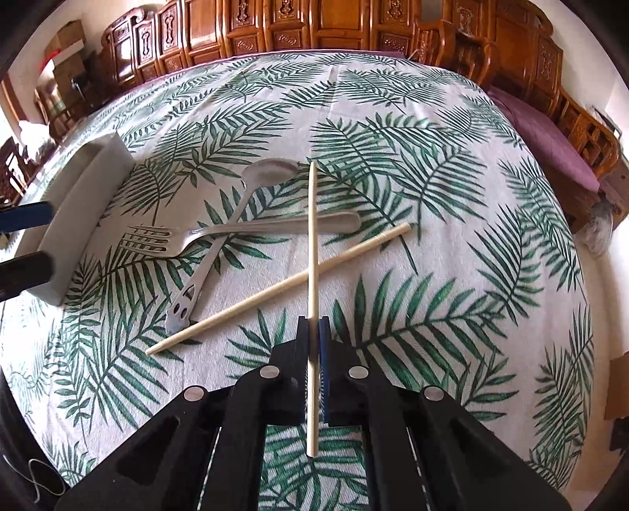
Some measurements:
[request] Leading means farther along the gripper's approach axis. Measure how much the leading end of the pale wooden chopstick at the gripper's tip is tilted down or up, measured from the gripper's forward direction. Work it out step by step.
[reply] Ends: upper [312, 160]; lower [314, 456]
Axis, lower to upper (right, down, forward): [-0.01, -0.84, 0.54]
Fingers: [-0.01, -0.22, 0.98]
Result: 45° up.
